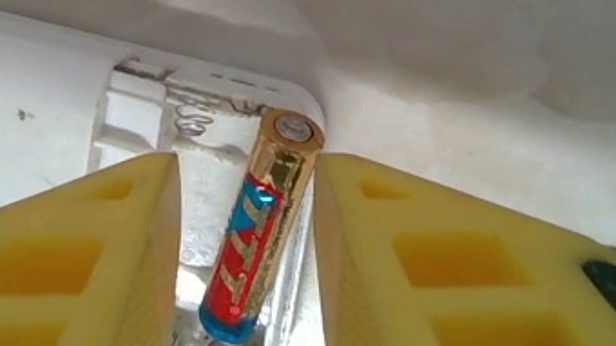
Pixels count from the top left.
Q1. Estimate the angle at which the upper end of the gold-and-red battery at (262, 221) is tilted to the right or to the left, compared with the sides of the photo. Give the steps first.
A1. Ends: upper (300, 113); lower (219, 340)
Result: 20 degrees right

